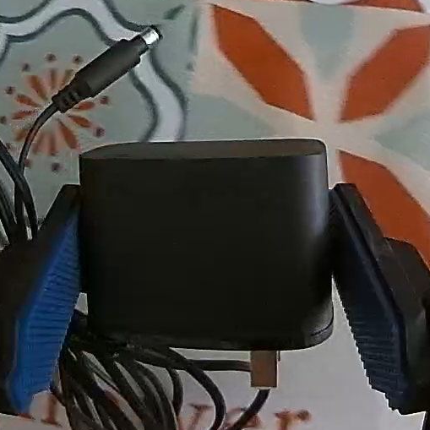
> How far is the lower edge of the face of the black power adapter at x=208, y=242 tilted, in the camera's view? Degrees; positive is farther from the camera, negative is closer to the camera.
5
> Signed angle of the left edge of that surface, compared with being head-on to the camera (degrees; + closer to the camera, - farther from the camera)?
-5
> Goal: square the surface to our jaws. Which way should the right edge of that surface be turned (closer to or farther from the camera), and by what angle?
Turn it 5 degrees farther from the camera
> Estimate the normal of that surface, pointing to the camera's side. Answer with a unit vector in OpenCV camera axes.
[-0.07, 0.04, -1.00]
